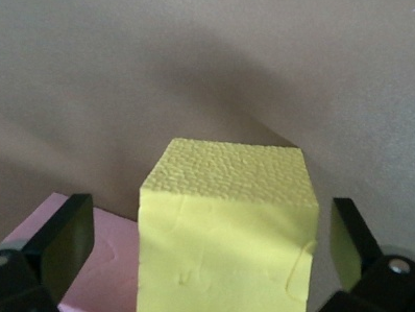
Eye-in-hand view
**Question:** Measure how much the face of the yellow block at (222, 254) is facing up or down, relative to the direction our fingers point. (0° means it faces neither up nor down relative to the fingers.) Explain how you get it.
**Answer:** Normal (right, down, forward): [-0.09, 0.34, -0.94]
Fingers: [0.07, -0.30, 0.95]
Result: down by 2°

